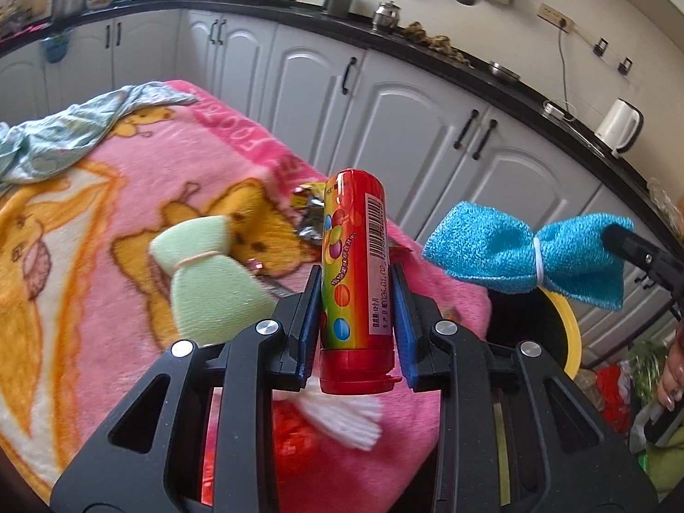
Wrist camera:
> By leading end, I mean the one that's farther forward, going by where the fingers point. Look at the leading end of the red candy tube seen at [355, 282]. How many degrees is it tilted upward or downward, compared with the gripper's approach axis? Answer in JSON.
{"direction": "up", "degrees": 49}
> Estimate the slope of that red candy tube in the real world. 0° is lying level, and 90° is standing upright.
22 degrees.
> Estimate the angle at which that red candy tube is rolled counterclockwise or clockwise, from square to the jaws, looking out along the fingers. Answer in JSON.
{"direction": "CCW", "degrees": 2}
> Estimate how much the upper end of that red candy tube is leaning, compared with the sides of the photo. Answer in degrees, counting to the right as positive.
-1
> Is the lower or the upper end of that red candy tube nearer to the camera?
Lower.
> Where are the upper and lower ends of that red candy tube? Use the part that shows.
[352, 168] and [357, 395]
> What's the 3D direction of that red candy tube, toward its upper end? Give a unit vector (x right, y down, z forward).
[-0.01, -0.96, 0.28]
